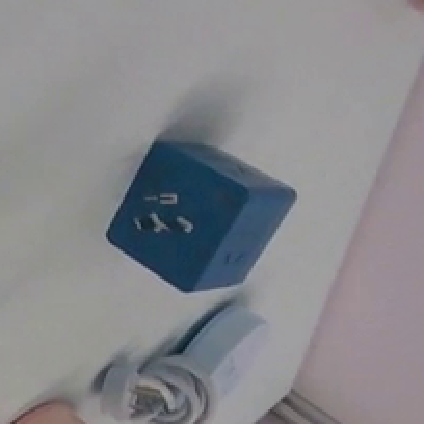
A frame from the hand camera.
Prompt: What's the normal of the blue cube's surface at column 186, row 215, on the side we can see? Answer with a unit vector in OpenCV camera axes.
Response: (-0.35, 0.03, -0.93)

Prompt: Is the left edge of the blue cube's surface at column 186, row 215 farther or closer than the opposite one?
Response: Farther

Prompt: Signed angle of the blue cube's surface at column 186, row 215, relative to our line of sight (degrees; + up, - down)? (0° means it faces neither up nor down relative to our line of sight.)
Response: -2

